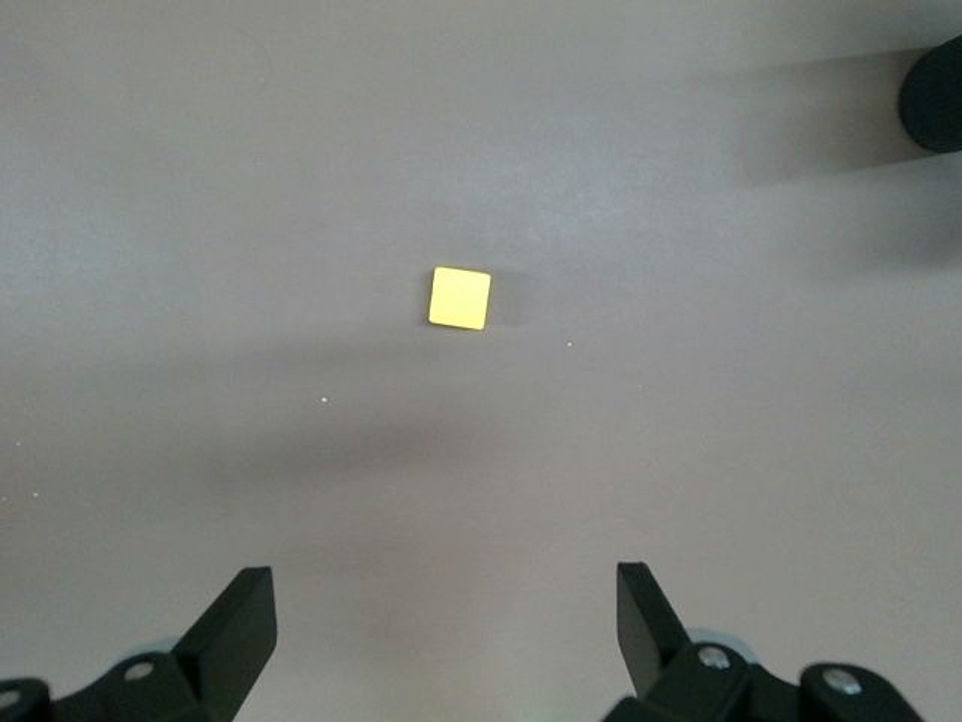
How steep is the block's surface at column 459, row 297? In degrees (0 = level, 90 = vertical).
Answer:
1°
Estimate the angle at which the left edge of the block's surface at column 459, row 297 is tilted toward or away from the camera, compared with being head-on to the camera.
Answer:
2° away
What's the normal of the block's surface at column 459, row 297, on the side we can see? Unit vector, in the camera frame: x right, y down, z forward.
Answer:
x=0.00, y=0.18, z=-0.98
